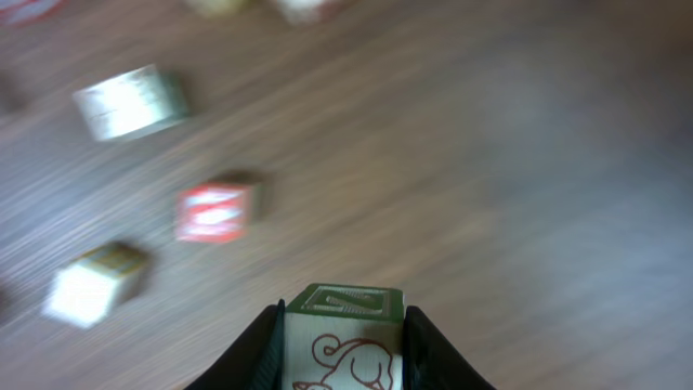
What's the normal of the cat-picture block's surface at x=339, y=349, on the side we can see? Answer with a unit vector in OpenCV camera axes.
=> (-0.09, 0.03, -0.99)
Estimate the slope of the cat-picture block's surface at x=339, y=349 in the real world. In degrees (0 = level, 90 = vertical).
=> 11°.
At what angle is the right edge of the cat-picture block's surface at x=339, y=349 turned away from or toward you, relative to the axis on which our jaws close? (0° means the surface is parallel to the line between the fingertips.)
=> Toward by 6°.
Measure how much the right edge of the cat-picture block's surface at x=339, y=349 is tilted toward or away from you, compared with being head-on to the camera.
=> Toward by 7°.
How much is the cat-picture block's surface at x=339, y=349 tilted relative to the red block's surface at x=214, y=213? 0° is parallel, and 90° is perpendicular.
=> 11°.
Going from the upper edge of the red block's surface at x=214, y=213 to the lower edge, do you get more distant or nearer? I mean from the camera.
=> More distant.
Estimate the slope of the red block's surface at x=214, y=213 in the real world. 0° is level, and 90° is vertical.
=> 2°.
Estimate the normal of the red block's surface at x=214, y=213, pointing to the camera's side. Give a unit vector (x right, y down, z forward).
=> (0.05, 0.17, -0.98)
